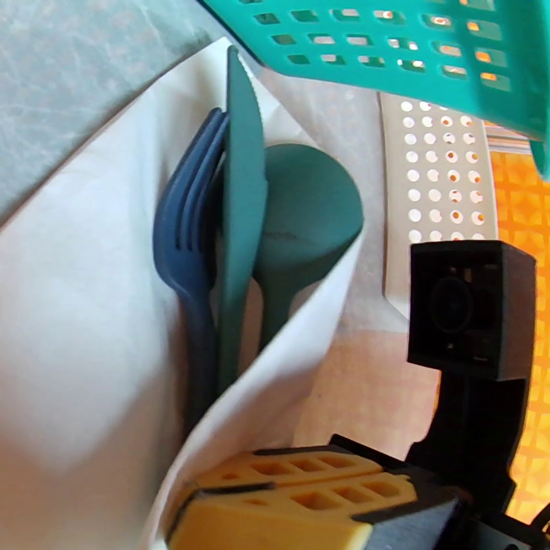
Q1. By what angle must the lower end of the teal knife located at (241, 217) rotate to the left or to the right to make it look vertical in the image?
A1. Turn it right by 4°.

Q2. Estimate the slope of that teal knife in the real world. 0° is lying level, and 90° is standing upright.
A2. 4°.

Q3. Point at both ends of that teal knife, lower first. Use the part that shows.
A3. (223, 393) and (246, 47)

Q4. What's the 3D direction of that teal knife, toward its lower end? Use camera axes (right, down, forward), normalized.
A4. [-0.11, 0.99, -0.02]

